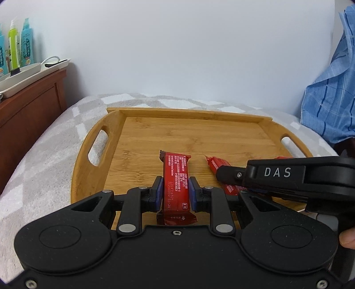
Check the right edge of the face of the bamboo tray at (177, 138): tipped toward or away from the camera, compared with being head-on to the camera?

away from the camera

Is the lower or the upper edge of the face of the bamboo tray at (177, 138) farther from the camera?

the upper edge

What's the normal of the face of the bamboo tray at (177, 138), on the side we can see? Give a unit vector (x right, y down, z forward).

(0.09, -0.79, -0.60)

